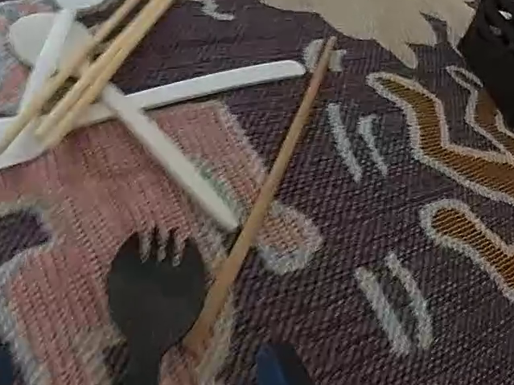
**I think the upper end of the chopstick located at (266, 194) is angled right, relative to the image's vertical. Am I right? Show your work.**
Ends: upper (334, 36); lower (189, 350)
Result: Yep

